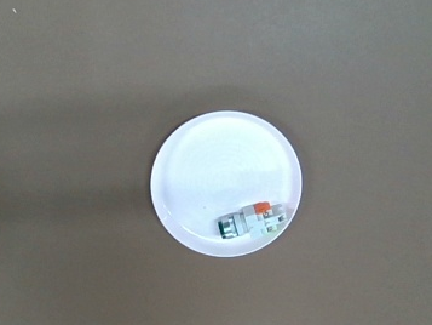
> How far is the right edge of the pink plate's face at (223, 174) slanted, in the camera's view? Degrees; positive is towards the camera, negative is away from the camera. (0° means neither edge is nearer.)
-3
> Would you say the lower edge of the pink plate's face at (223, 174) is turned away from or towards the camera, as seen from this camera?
Away from the camera.
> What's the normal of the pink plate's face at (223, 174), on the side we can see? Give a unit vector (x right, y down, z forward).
x=0.03, y=0.20, z=-0.98
